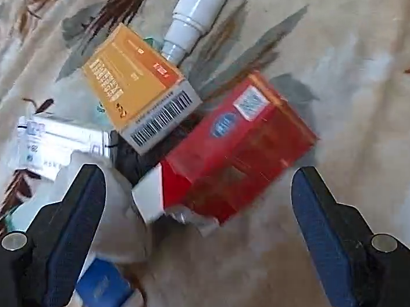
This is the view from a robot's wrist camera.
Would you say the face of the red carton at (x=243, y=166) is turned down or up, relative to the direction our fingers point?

down

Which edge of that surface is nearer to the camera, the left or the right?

left

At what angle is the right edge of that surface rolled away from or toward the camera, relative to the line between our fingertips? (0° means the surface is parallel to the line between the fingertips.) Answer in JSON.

{"direction": "away", "degrees": 24}

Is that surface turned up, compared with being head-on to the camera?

no

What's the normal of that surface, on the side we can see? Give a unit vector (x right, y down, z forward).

x=0.43, y=0.68, z=-0.60

